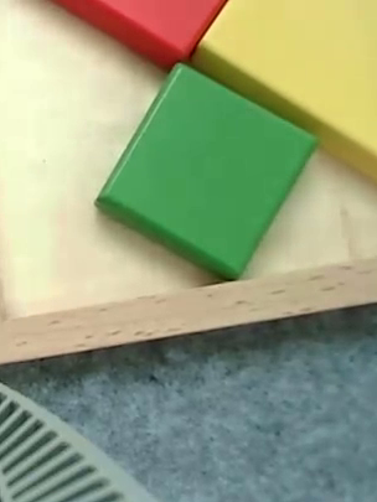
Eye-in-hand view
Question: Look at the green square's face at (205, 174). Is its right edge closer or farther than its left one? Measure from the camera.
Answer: Farther.

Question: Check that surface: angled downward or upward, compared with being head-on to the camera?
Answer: Up.

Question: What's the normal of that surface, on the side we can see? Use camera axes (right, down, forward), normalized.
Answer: [0.27, -0.14, -0.95]

